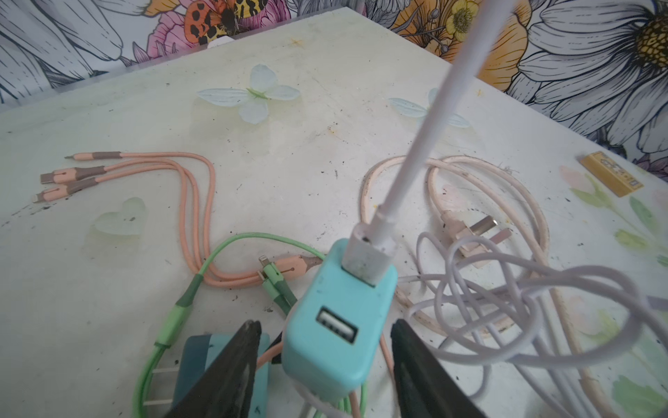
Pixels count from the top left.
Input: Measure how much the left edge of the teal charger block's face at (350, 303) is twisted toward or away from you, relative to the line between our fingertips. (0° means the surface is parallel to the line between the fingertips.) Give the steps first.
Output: Normal (right, down, forward): [0.12, -0.58, -0.81]
Line between the fingertips: [1.00, 0.00, 0.05]
Result: 5° toward
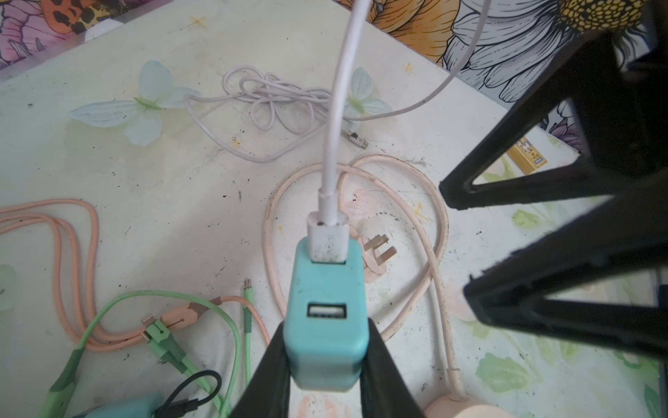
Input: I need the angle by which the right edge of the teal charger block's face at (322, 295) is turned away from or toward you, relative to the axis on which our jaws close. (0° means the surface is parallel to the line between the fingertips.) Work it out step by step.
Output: Normal (right, down, forward): [0.05, -0.66, -0.75]
Line between the fingertips: [1.00, 0.00, 0.05]
Result: 1° away
